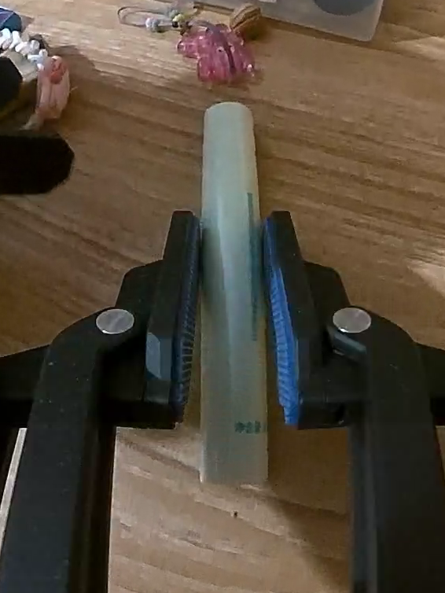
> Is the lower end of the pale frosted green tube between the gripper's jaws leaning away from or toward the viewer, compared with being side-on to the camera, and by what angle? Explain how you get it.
Ends: lower column 233, row 484; upper column 229, row 102
Axis, upper to lower (right, down, forward): (0.00, 0.96, -0.27)
Result: toward the viewer by 19 degrees
